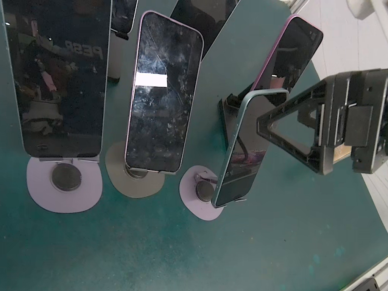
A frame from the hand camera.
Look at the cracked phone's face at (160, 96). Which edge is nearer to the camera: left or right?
The left edge
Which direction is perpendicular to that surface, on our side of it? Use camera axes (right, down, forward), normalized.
[0.44, 0.18, -0.88]
